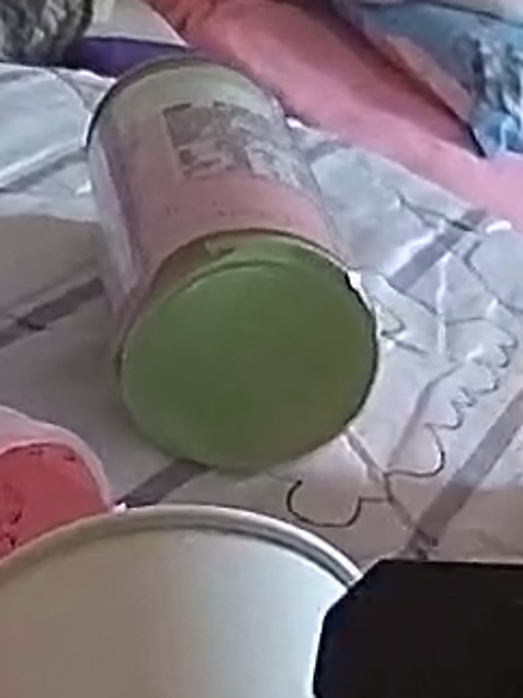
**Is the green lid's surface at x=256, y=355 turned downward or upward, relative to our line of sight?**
down

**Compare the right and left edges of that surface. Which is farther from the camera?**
right

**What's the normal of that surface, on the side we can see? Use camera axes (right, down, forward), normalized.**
(0.15, 0.51, -0.85)

